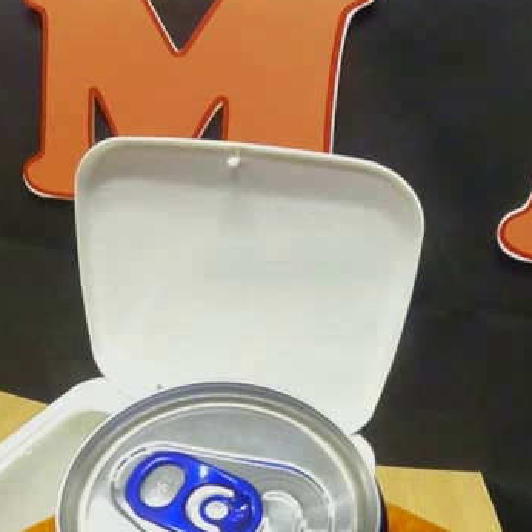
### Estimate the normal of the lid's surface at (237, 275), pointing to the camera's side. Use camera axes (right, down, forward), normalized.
(-0.23, 0.36, -0.91)

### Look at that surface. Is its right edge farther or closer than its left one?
Closer.

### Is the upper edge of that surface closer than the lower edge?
Yes.

